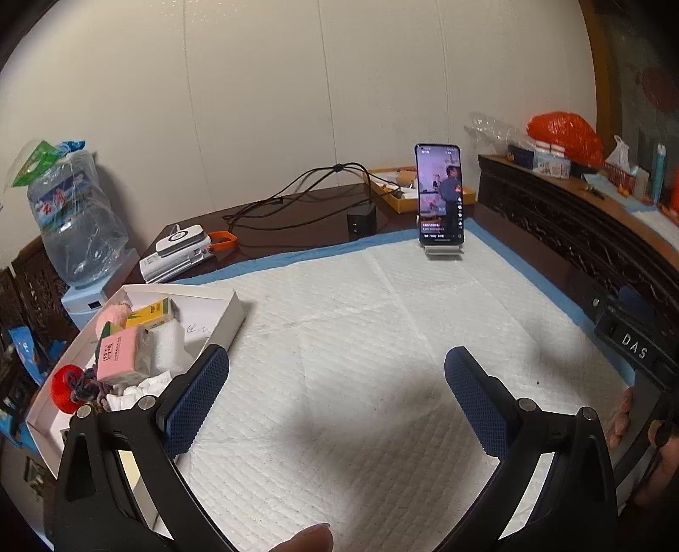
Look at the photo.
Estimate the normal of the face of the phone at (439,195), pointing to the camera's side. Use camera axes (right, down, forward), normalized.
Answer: (-0.16, 0.22, -0.96)
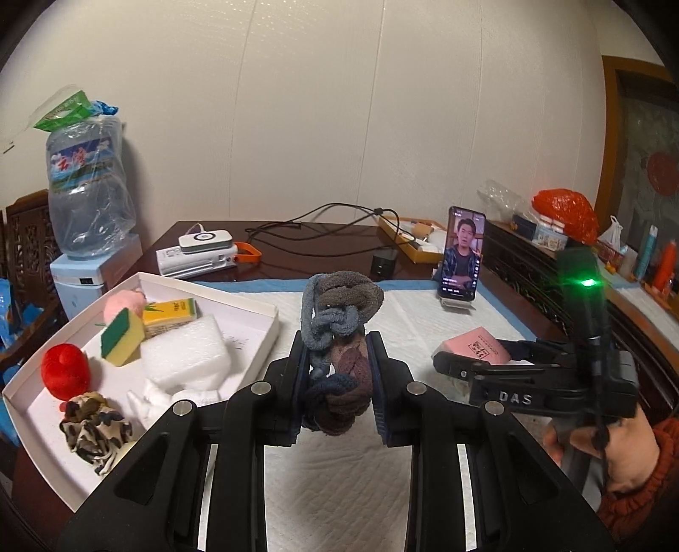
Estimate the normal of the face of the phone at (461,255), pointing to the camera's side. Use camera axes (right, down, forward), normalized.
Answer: (-0.09, 0.07, -0.99)
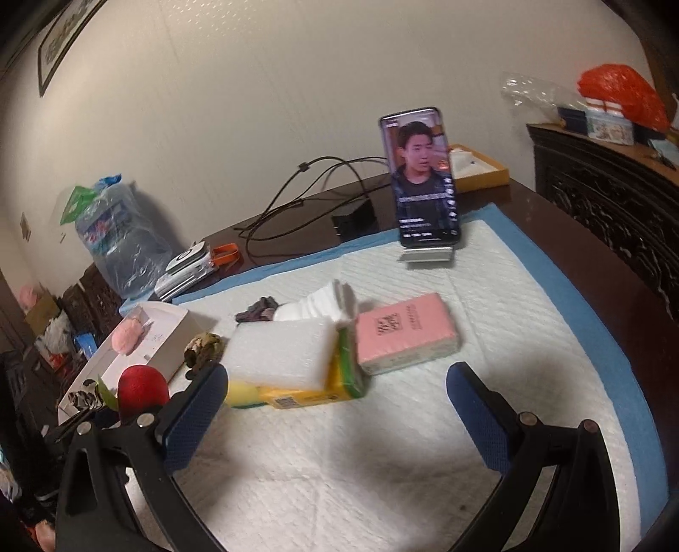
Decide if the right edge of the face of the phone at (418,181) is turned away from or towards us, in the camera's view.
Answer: towards
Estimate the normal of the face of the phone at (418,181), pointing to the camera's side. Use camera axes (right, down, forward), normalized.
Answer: (-0.47, 0.27, -0.84)
